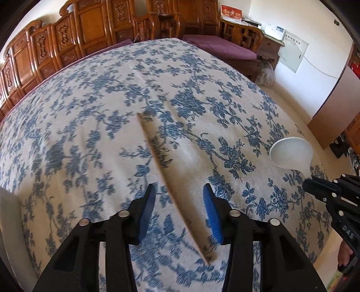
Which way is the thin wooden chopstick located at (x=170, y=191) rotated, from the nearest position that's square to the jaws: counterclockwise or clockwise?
CCW.
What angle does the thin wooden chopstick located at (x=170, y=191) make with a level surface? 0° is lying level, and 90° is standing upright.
0°.
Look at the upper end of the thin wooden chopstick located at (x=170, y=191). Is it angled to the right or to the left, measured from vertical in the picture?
Left.
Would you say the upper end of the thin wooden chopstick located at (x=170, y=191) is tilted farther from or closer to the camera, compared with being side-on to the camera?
Farther.
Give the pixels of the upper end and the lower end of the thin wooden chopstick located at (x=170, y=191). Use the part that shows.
(x=137, y=112) and (x=208, y=265)
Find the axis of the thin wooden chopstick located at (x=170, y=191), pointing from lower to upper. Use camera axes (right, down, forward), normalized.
(-0.42, -0.77, 0.48)
